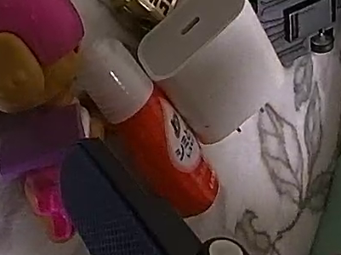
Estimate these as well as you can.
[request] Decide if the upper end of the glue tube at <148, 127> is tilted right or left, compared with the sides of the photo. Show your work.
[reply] Ends: upper <86, 48>; lower <206, 209>
Result: Left
